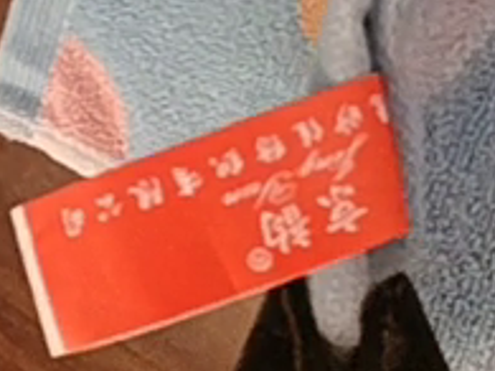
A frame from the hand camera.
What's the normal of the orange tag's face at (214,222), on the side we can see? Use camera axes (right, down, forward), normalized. (-0.06, 0.09, -0.99)
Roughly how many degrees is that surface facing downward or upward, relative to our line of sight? 8° down
